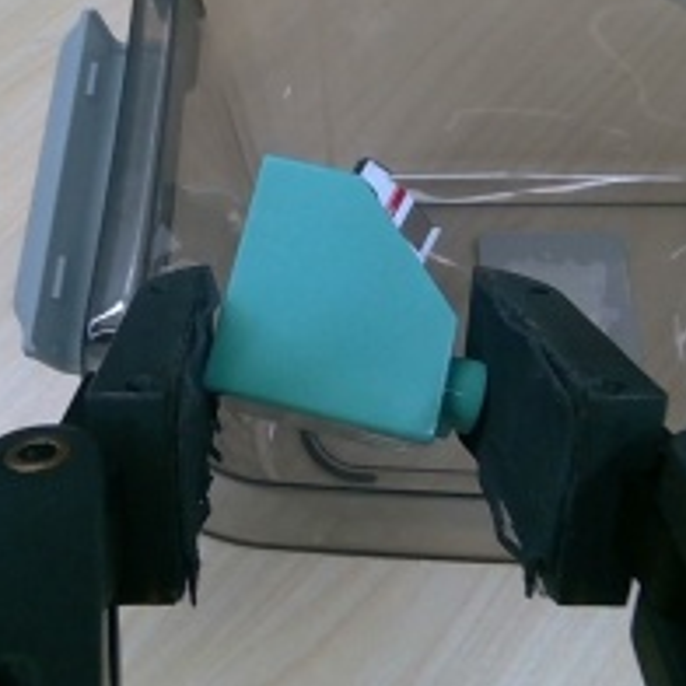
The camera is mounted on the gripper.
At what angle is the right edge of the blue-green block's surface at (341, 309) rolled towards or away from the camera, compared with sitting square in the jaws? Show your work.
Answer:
Normal (right, down, forward): x=0.05, y=-0.28, z=-0.96
Line between the fingertips: x=1.00, y=0.00, z=0.08
Result: 2 degrees towards
